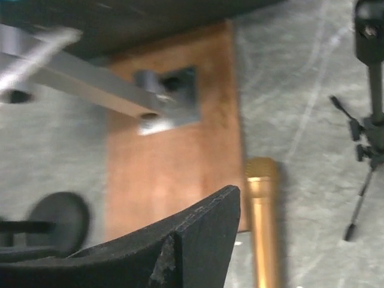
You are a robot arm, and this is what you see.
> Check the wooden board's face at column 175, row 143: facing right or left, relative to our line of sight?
left
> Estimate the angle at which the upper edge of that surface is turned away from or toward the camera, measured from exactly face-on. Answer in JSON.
{"direction": "away", "degrees": 19}
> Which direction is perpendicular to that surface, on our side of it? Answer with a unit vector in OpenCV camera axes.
(-0.51, -0.27, -0.82)
